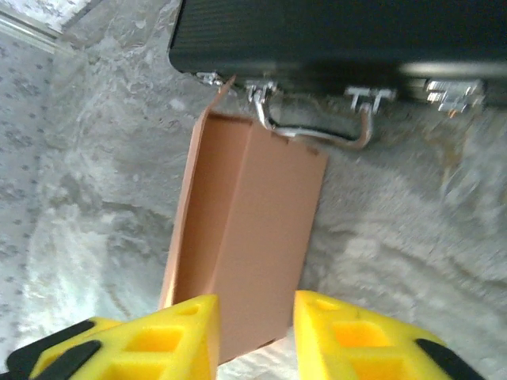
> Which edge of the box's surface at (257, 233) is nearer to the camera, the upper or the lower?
upper
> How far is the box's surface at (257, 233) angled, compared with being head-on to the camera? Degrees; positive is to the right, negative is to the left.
52
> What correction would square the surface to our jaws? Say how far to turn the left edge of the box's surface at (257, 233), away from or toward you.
turn it 48 deg away from me
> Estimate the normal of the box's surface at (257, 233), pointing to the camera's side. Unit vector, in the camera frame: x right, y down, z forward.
(0.75, 0.20, -0.64)
